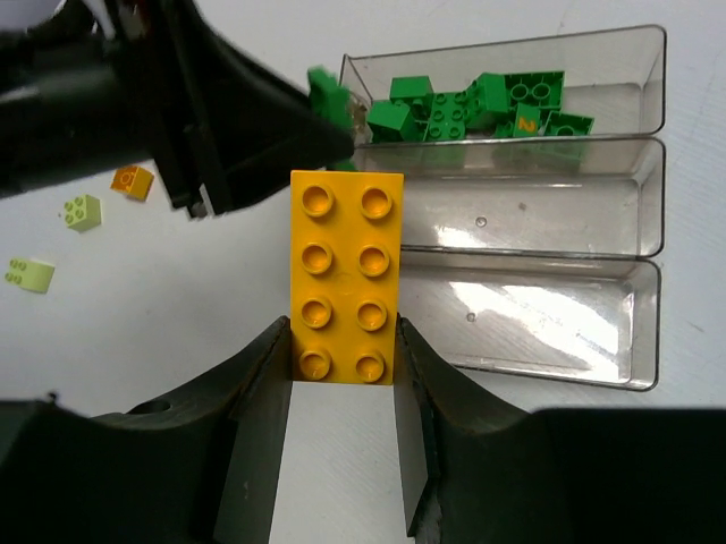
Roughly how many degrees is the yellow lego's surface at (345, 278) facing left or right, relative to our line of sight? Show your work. Normal (right, down, forward): (-0.04, 0.19, -0.98)
Result: Left by 4°
